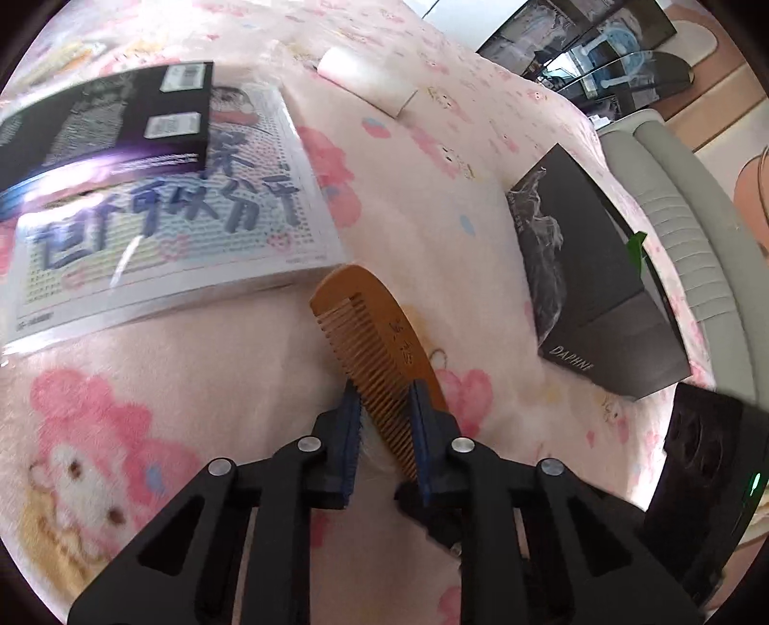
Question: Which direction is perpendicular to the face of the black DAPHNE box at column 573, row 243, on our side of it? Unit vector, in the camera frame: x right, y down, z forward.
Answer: x=-0.86, y=-0.37, z=-0.34

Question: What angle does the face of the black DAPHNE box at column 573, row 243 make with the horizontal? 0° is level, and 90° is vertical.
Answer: 86°.

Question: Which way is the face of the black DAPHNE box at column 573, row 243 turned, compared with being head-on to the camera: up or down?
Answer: Up.

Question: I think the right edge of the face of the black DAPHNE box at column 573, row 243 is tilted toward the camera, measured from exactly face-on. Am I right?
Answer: Yes.

